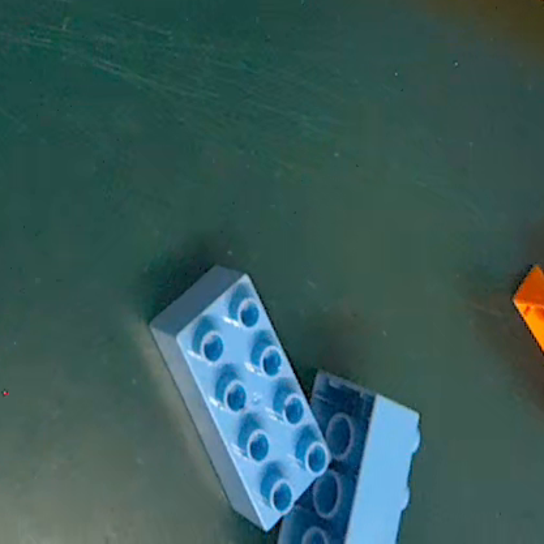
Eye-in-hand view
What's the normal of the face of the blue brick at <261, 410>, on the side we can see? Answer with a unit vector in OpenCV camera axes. (0.52, 0.10, -0.85)
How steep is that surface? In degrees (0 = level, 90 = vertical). 5 deg
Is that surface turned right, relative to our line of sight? yes
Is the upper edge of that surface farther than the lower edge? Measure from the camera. no
